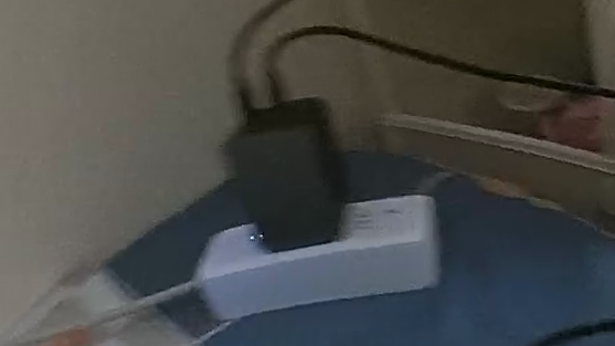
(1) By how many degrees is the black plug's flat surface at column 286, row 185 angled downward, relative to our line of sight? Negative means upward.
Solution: 30
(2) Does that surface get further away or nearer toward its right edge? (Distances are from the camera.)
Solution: nearer
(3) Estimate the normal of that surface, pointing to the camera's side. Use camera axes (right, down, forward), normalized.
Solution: (-0.16, 0.47, -0.87)
